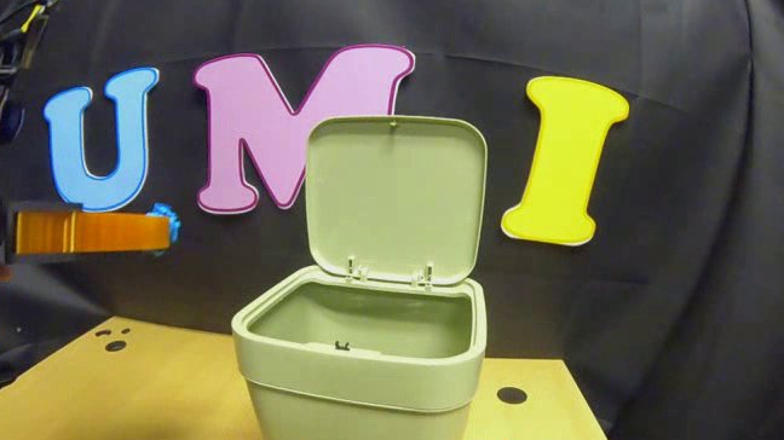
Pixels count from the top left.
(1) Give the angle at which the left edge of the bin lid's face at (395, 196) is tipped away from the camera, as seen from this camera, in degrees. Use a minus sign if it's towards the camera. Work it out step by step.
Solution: Normal (right, down, forward): x=-0.23, y=0.23, z=-0.95
Result: 13
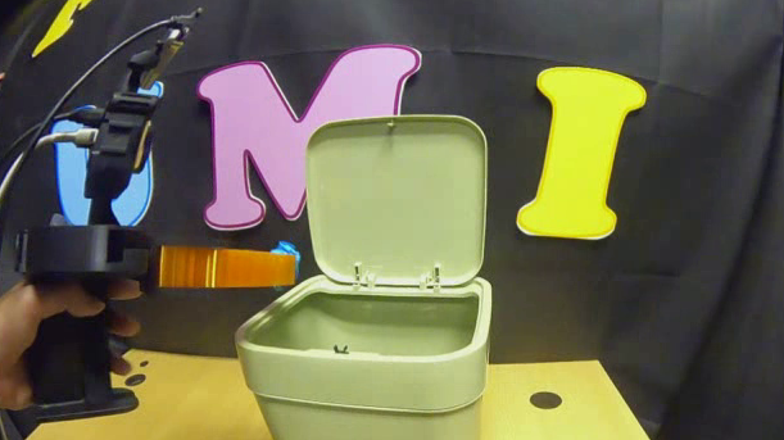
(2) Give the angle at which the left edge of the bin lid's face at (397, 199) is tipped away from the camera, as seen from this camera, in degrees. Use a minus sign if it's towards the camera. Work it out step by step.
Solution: Normal (right, down, forward): x=-0.28, y=0.21, z=-0.94
Result: 16
